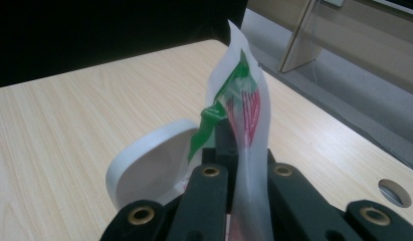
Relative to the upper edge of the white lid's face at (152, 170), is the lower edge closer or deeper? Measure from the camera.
Deeper.

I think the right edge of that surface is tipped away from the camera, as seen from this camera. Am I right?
Yes.

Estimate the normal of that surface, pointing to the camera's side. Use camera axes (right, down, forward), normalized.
[0.71, 0.58, -0.39]

